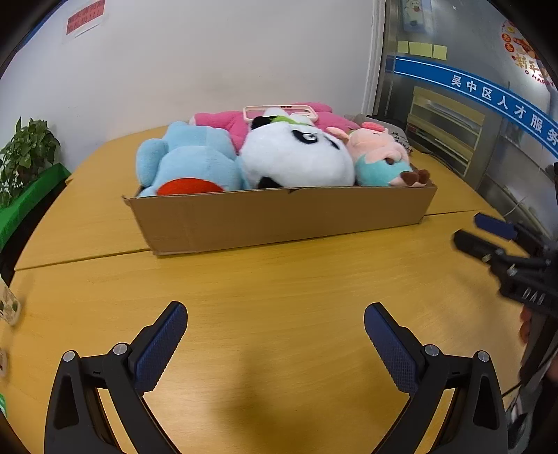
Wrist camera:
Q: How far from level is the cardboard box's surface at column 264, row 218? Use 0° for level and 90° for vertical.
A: 85°
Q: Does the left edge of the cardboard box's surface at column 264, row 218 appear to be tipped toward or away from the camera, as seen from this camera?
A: toward the camera
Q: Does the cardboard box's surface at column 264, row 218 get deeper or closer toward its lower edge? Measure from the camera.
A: deeper
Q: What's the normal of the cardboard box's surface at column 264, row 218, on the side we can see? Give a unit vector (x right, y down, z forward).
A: (0.24, 0.71, -0.67)
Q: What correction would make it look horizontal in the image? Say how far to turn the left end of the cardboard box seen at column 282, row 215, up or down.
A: turn it 6° up
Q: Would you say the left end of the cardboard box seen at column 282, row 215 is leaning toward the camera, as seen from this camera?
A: yes
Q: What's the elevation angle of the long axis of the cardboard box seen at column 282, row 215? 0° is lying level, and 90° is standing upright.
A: 1°
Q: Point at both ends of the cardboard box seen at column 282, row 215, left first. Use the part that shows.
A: column 127, row 235 and column 437, row 204
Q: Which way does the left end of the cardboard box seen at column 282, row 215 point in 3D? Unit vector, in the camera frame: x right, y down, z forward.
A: (-0.96, 0.11, -0.24)
